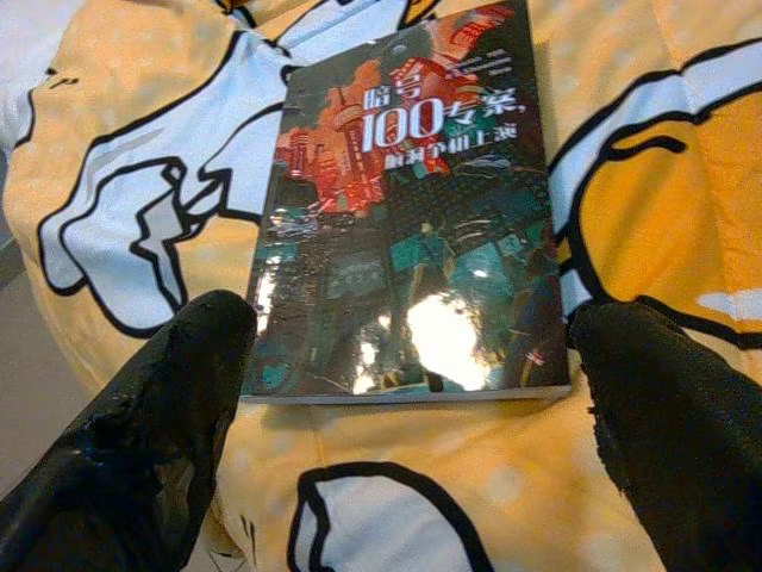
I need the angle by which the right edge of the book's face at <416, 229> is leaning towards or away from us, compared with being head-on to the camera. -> towards us by 24 degrees
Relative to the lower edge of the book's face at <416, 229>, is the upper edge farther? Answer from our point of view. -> yes
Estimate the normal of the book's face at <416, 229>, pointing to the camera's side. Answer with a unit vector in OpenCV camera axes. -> [-0.41, -0.42, -0.81]
